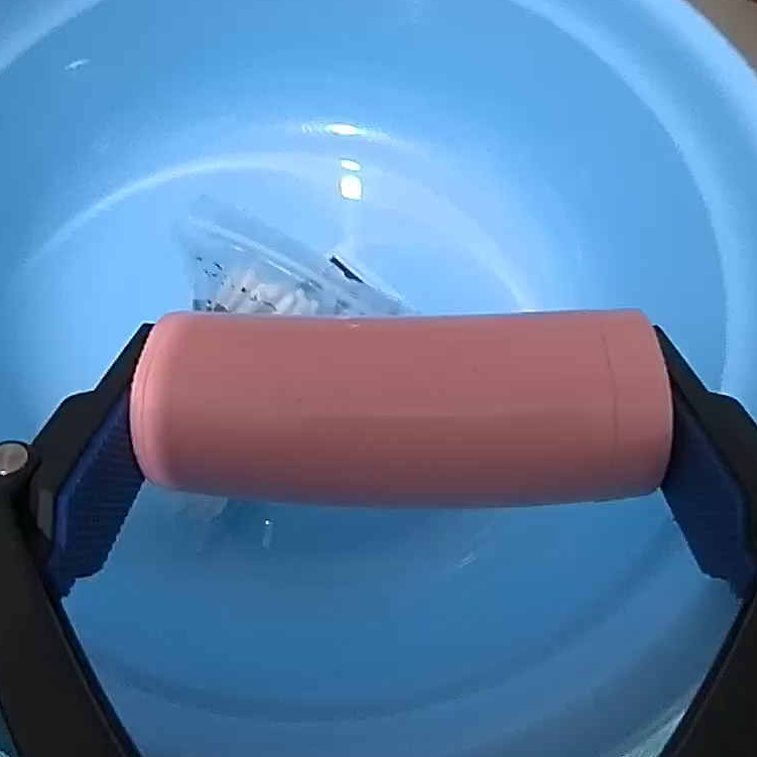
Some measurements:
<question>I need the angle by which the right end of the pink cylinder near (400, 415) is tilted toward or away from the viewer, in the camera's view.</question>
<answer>toward by 3 degrees</answer>
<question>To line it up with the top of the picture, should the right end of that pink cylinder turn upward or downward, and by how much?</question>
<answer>turn it up by 1 degree</answer>
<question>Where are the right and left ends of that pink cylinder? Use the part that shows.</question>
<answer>(671, 404) and (129, 393)</answer>
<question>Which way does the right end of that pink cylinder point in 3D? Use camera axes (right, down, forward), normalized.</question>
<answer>(1.00, 0.03, -0.08)</answer>
